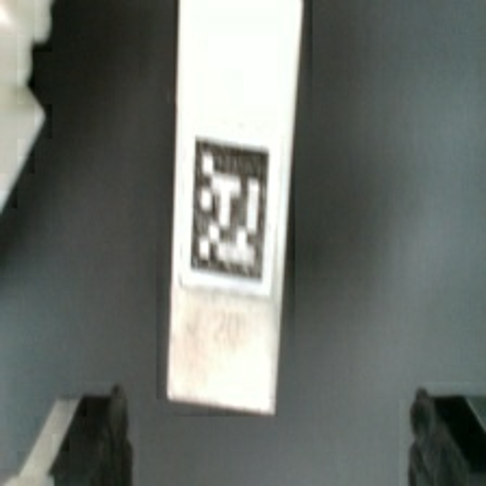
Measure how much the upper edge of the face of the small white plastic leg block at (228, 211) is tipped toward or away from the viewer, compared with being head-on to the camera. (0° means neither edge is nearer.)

6 deg toward the viewer

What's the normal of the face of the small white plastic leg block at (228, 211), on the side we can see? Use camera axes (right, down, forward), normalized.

(0.02, 0.15, -0.99)

